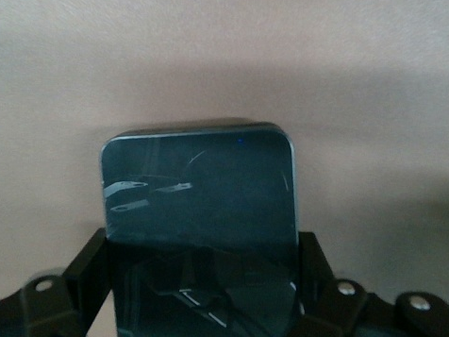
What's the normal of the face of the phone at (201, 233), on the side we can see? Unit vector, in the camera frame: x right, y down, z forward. (-0.08, 0.18, -0.98)
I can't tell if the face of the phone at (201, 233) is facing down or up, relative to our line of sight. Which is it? Down
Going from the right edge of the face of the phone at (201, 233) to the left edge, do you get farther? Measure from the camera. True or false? True
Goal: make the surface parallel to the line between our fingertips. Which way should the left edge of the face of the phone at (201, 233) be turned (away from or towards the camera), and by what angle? Turn it 3 deg towards the camera
